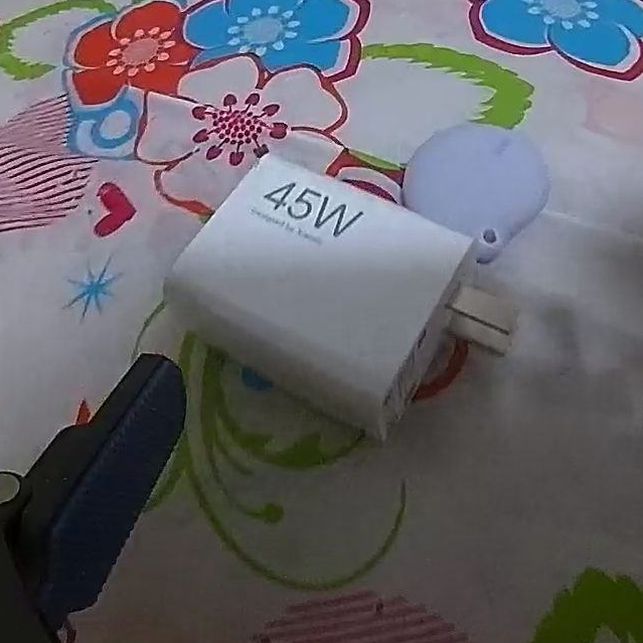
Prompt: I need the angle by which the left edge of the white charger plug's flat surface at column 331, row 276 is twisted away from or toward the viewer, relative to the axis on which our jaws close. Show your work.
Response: Normal (right, down, forward): [-0.15, -0.40, -0.90]
Line between the fingertips: [0.99, 0.02, -0.13]
Result: Away by 2 degrees

